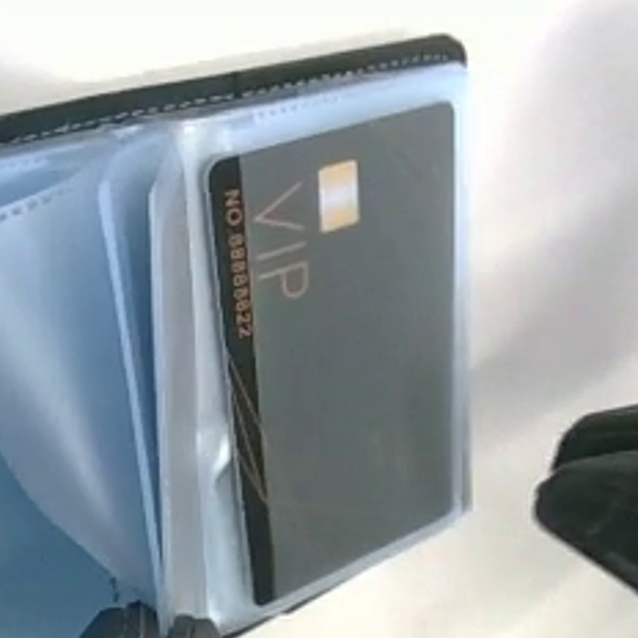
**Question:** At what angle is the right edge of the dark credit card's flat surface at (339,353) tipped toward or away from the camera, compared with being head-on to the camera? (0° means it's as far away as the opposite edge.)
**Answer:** 47° away

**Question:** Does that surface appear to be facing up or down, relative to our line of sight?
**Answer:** down

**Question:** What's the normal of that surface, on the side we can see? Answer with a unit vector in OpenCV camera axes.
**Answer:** x=0.71, y=0.15, z=-0.69

